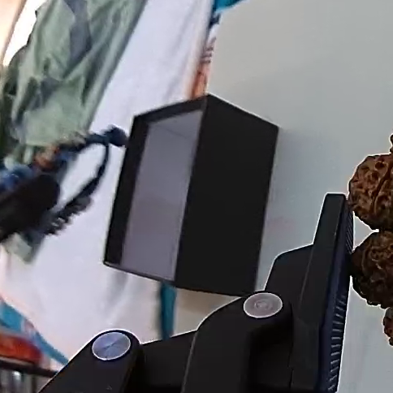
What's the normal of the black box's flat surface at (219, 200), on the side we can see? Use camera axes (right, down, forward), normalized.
(0.55, -0.01, -0.84)

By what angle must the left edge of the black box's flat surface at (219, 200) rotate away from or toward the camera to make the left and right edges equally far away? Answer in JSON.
{"turn": "away", "degrees": 36}

